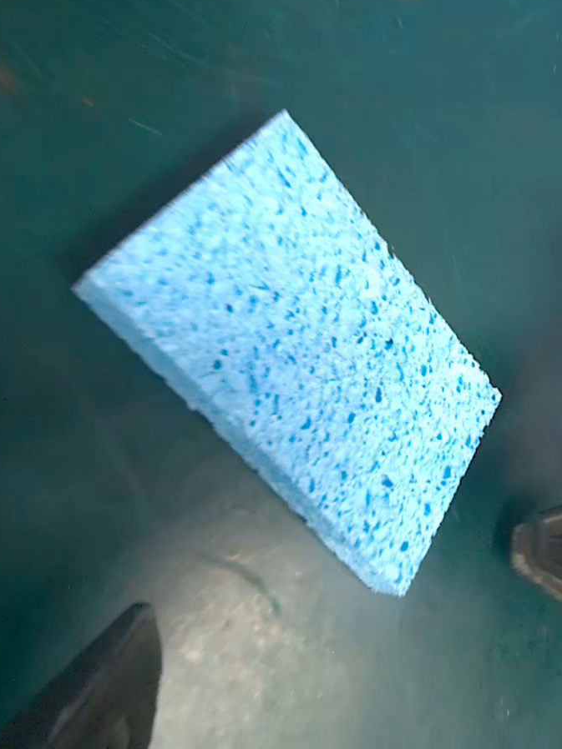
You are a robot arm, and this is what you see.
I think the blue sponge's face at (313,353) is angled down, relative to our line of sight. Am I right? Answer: No
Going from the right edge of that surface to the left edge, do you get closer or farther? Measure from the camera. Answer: Closer
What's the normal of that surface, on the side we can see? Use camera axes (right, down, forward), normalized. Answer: [0.45, -0.10, -0.89]
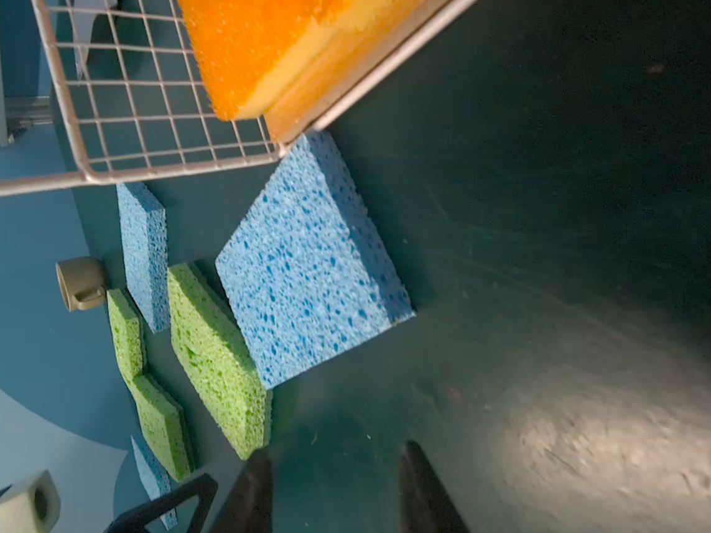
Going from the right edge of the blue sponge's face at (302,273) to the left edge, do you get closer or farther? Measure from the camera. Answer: Farther
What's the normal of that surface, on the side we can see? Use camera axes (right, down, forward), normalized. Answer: [-0.73, 0.27, -0.63]
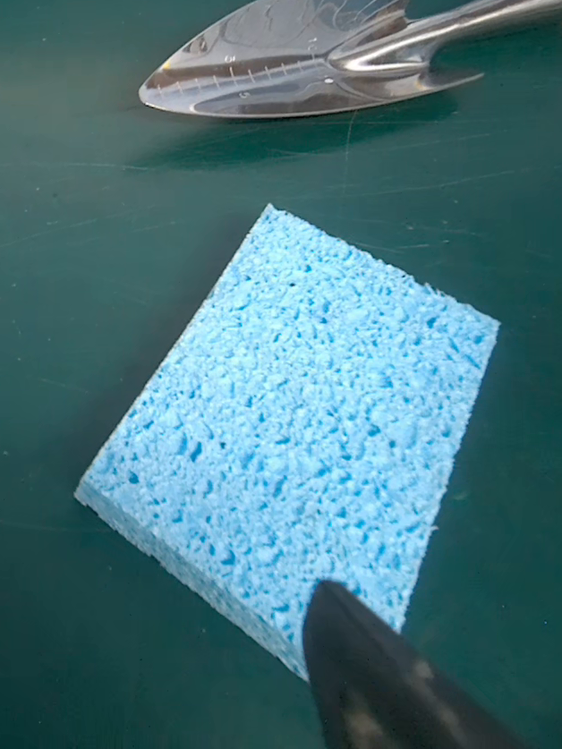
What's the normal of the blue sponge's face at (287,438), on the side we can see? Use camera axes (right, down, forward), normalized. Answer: [0.40, -0.47, -0.78]
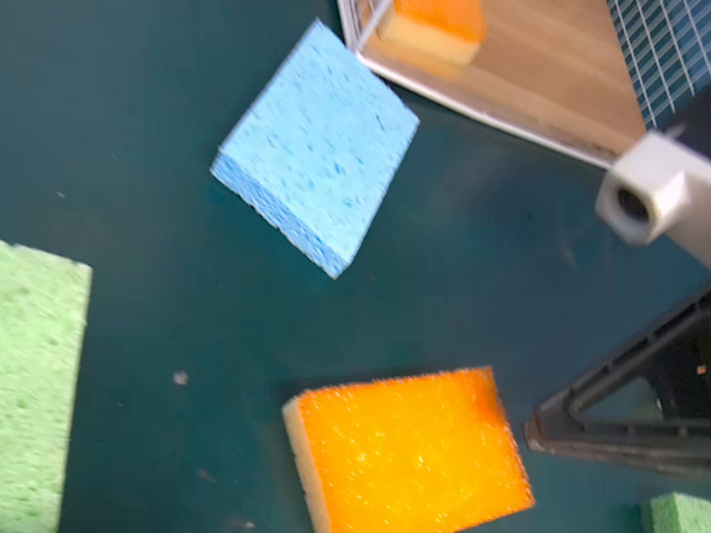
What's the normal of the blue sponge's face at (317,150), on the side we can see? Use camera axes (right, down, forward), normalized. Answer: [0.55, -0.51, -0.66]
